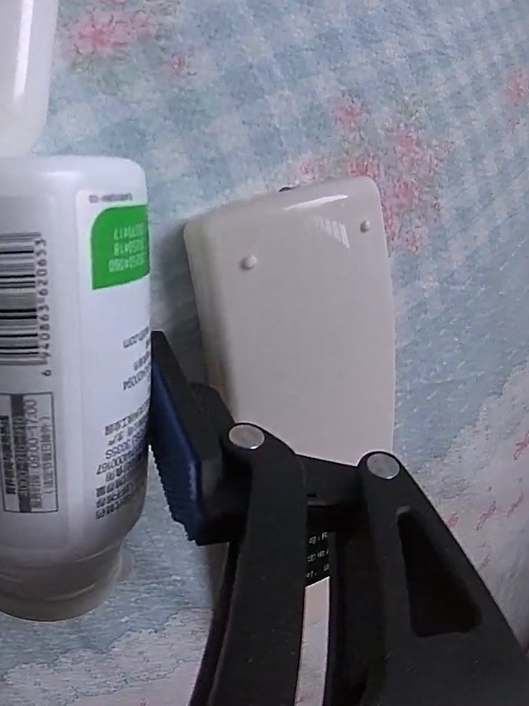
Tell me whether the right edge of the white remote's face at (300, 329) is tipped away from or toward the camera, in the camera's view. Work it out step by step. Normal (right, down, forward): (0.50, 0.28, -0.82)
Result: away from the camera
